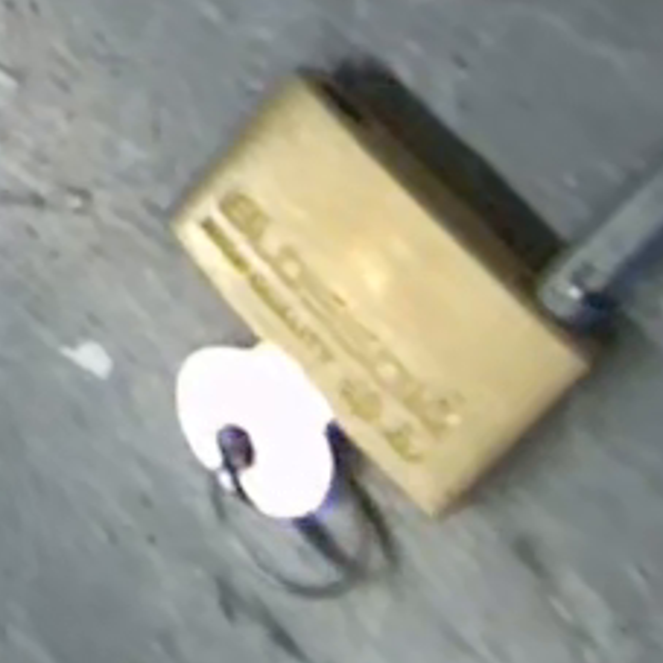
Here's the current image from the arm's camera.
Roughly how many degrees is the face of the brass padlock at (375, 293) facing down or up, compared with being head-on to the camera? 6° down
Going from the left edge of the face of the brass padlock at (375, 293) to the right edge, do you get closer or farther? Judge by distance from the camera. closer
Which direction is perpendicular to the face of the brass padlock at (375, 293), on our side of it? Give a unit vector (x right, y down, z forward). x=-0.40, y=0.11, z=-0.91
